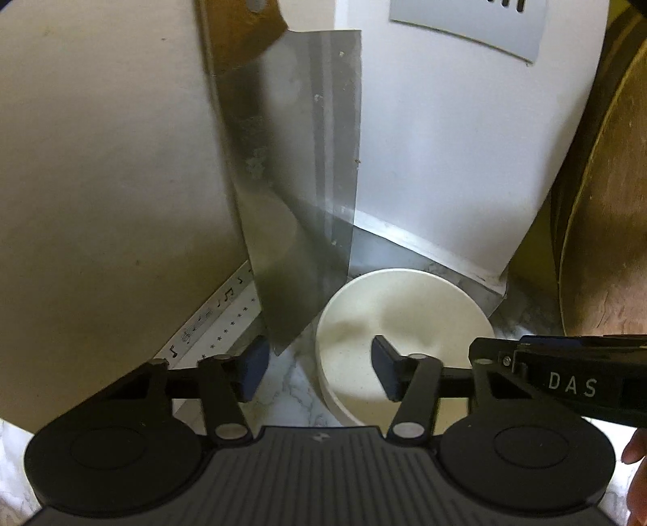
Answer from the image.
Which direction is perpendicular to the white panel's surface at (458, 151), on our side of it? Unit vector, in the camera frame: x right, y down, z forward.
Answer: x=-0.50, y=0.63, z=-0.59
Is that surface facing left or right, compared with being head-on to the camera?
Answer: Left
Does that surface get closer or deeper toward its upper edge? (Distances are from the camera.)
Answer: Closer
